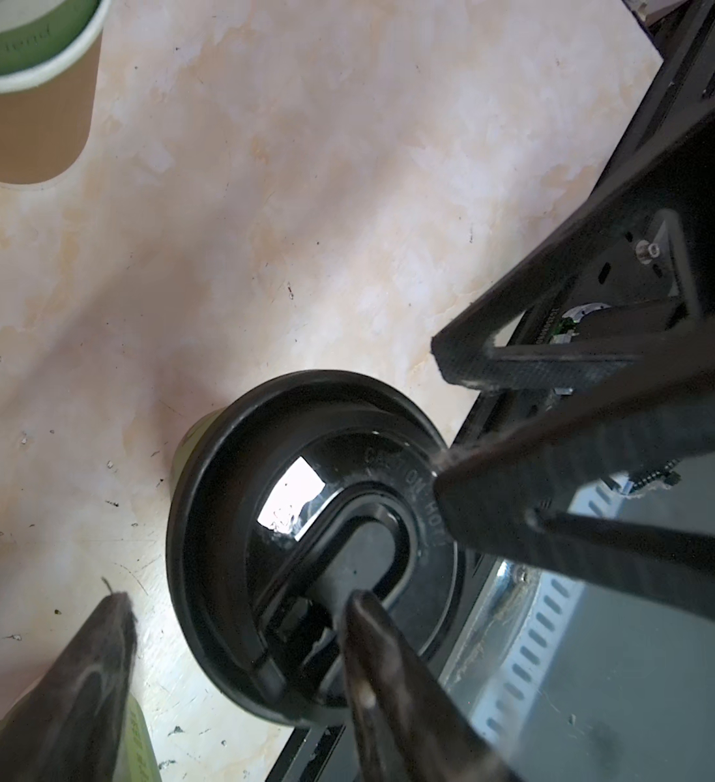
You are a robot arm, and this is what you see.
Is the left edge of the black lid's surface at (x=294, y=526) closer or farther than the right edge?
closer
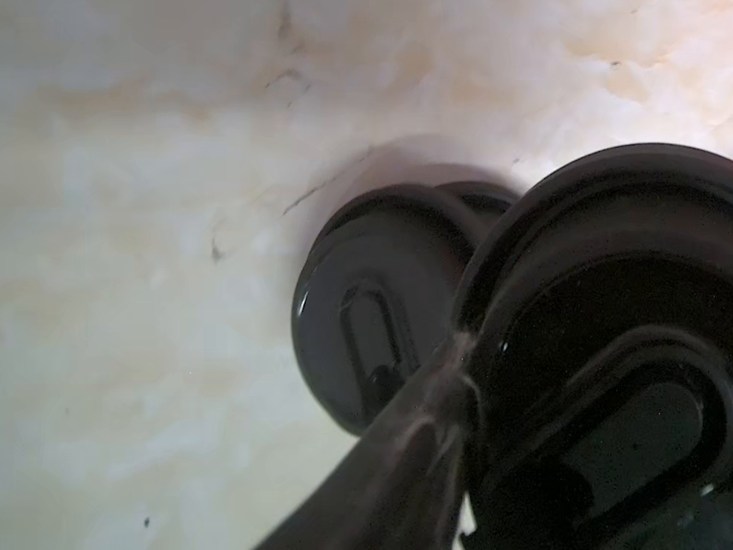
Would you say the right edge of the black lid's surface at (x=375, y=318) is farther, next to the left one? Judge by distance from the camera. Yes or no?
no
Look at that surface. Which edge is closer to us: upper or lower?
the upper edge
